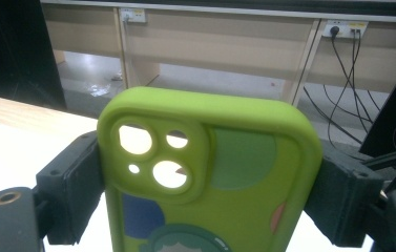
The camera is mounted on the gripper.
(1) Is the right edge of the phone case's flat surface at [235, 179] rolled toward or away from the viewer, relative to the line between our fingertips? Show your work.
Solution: Normal (right, down, forward): x=-0.06, y=0.35, z=-0.93
Line between the fingertips: x=0.99, y=0.01, z=0.11
Result: Toward the viewer
